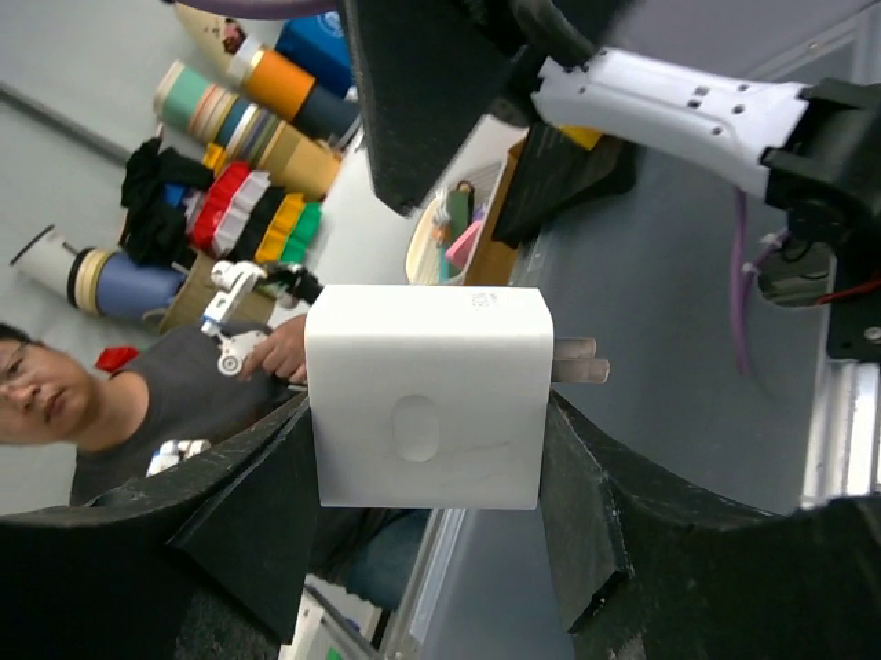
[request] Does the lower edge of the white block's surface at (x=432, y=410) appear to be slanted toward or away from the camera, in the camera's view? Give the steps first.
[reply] Normal (right, down, forward): [-0.02, 0.39, -0.92]
Result: away
